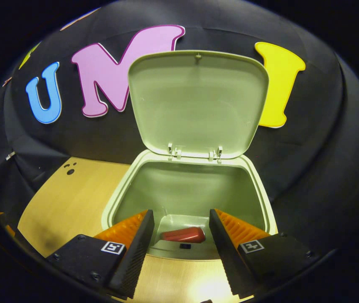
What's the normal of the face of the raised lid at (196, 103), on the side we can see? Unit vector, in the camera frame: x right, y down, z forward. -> (-0.13, 0.66, -0.74)
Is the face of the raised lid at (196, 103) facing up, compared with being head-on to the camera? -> no
